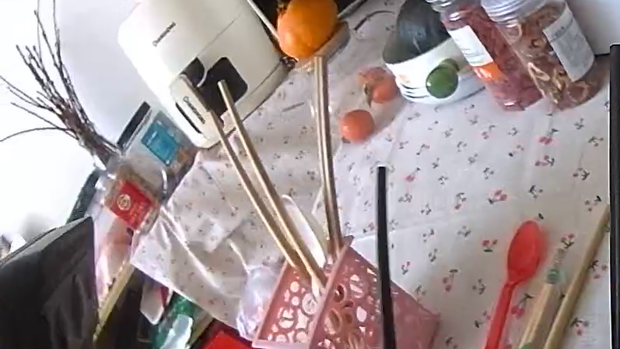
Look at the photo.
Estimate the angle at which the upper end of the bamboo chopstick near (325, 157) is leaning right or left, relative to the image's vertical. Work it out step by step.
Ends: upper (320, 54); lower (339, 258)
Result: 5° left
